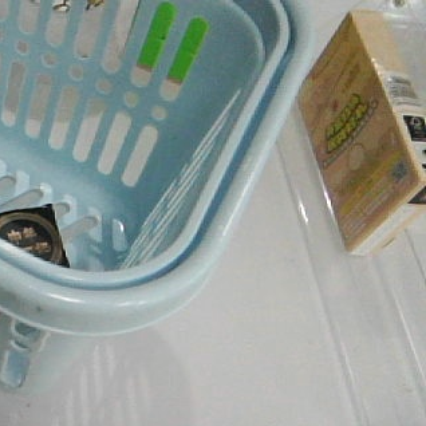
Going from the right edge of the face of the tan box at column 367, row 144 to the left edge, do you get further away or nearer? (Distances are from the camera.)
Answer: Further away.
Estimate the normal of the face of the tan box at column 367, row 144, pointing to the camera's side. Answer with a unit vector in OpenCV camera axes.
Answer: x=-0.91, y=-0.05, z=-0.42
